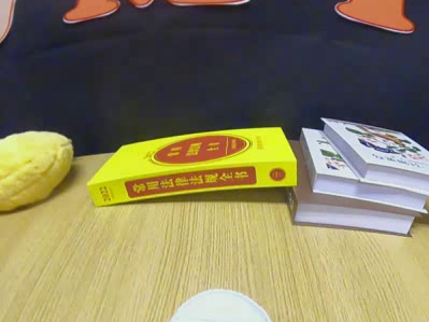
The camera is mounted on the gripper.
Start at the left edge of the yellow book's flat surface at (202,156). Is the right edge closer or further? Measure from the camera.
closer
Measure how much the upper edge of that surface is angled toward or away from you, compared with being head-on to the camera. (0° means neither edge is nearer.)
away by 70 deg
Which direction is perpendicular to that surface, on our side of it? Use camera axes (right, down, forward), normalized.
x=-0.13, y=-0.93, z=-0.36
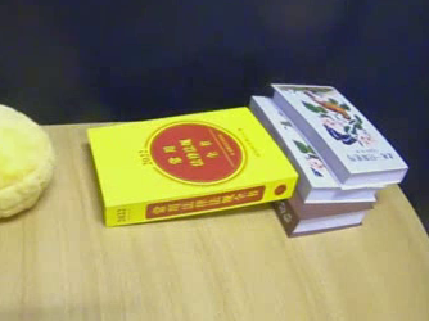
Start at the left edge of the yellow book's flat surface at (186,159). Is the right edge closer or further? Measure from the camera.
further
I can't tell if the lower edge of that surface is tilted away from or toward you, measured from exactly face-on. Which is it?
toward
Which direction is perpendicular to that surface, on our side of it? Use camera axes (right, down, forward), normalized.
x=0.15, y=-0.75, z=-0.64
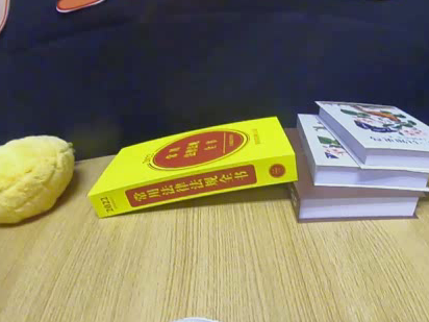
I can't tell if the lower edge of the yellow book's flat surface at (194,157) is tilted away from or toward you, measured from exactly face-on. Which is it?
toward
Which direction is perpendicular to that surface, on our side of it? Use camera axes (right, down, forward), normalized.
x=-0.22, y=-0.89, z=-0.40
